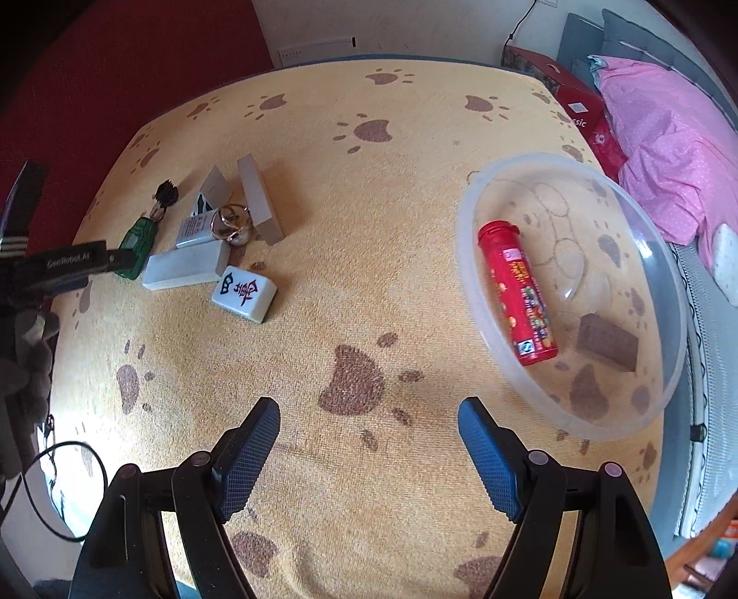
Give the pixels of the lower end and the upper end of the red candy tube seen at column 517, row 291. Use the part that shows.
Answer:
column 537, row 362 and column 491, row 221
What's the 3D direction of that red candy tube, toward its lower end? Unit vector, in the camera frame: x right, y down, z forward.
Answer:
[0.15, 0.91, -0.38]
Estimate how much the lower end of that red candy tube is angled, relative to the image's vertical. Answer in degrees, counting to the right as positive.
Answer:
18
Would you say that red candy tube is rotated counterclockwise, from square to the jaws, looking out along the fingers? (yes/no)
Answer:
Yes.
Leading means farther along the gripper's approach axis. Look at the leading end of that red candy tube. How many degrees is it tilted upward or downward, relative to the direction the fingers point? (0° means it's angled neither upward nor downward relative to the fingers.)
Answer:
Upward by 57 degrees.
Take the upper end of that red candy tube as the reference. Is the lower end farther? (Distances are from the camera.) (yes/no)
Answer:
No.
